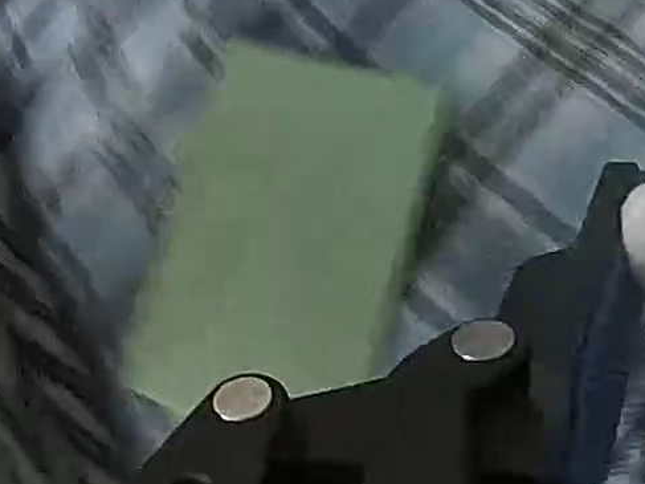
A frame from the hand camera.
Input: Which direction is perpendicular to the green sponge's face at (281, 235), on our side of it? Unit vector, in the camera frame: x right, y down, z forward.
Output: (-0.50, -0.22, -0.84)
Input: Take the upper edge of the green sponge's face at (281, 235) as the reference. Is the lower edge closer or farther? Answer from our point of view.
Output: Closer
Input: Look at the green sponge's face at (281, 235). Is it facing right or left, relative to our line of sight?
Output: Left
